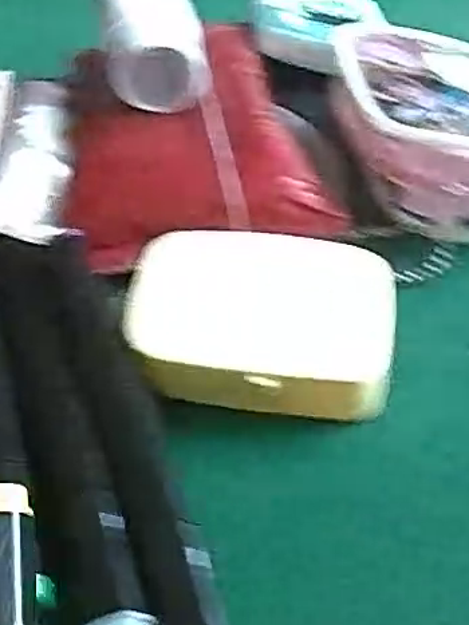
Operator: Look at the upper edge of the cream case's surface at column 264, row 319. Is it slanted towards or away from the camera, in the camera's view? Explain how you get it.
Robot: Normal (right, down, forward): [-0.08, -0.65, -0.75]
Result: away from the camera
